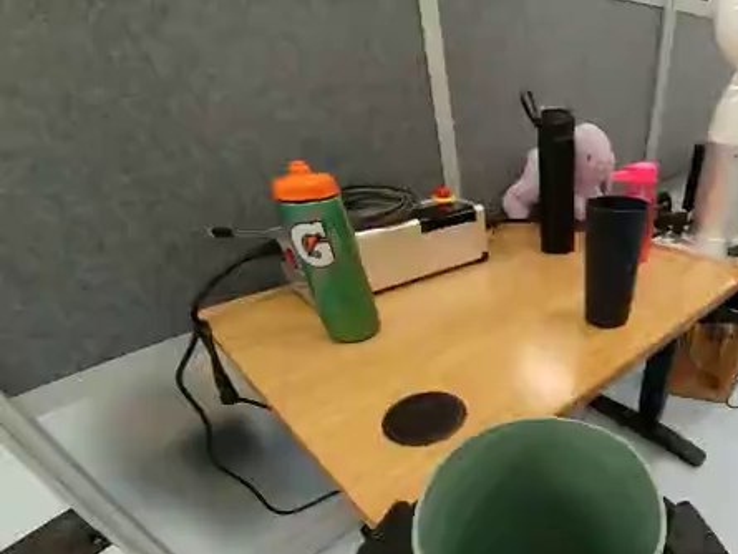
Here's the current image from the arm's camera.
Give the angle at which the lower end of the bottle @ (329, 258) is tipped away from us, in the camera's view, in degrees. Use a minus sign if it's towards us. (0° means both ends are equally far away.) 16
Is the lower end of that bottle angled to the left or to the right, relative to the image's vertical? To the right.
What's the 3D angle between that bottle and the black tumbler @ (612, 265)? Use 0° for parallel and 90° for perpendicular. 4 deg.
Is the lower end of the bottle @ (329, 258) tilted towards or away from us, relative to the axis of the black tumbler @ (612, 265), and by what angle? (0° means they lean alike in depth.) 4 deg towards us.
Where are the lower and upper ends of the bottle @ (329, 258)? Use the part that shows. (359, 341) and (294, 161)
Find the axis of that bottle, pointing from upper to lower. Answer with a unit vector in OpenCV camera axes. x=0.23, y=0.92, z=0.31
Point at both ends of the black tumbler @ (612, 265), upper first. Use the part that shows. (620, 196) and (604, 327)
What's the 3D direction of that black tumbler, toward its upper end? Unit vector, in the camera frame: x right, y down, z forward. x=-0.22, y=-0.90, z=-0.38
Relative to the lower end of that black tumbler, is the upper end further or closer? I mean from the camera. Closer.
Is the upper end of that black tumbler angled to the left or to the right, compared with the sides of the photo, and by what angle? 7 deg to the right.
